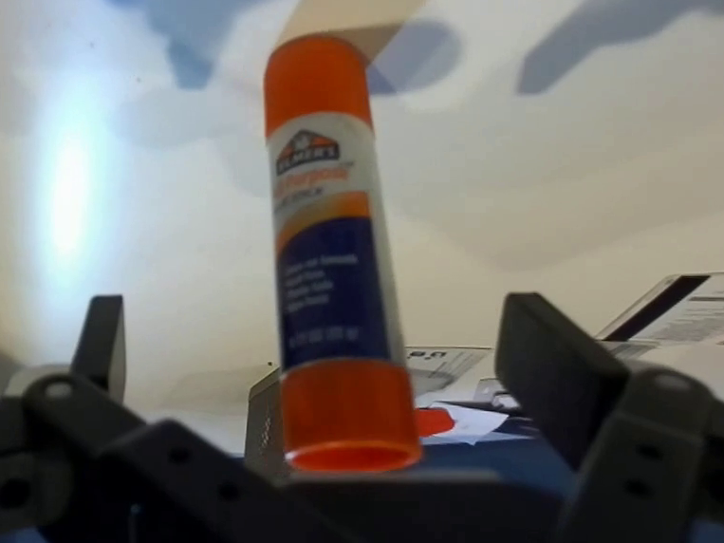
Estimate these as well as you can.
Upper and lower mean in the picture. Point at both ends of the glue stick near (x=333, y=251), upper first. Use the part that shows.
(x=309, y=36) and (x=357, y=471)

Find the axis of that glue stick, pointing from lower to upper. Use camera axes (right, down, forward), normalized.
[-0.11, -0.92, 0.36]

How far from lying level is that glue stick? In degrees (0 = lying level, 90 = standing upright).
86°

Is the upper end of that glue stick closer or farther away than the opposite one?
farther away

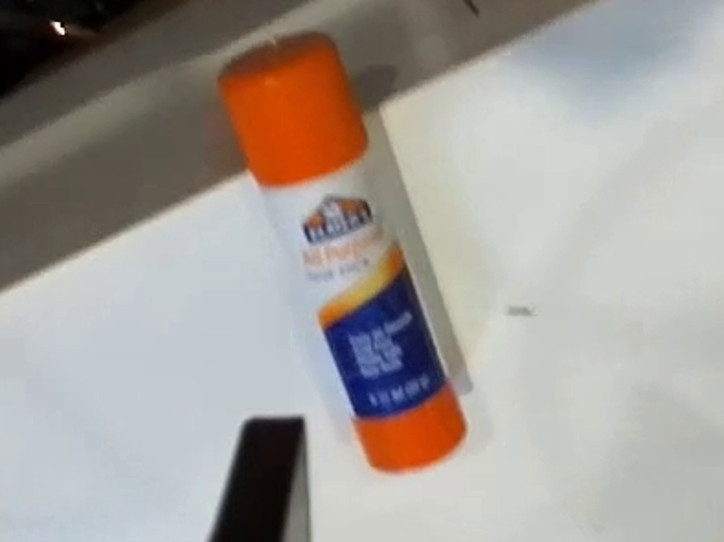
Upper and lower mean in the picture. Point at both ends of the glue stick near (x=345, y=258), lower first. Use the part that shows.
(x=427, y=465) and (x=260, y=47)

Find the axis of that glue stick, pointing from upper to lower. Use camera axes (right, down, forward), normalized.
[0.34, 0.87, 0.35]

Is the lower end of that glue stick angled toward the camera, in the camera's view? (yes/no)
no

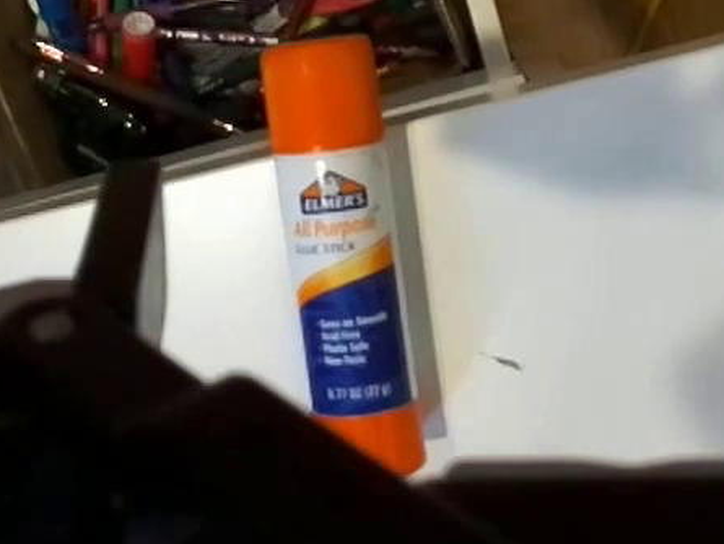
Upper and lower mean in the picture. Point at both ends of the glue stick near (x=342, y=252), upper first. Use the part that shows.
(x=313, y=39) and (x=372, y=478)

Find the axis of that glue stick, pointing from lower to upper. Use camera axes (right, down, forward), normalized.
[-0.13, -0.98, -0.16]

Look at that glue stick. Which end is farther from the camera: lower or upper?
lower

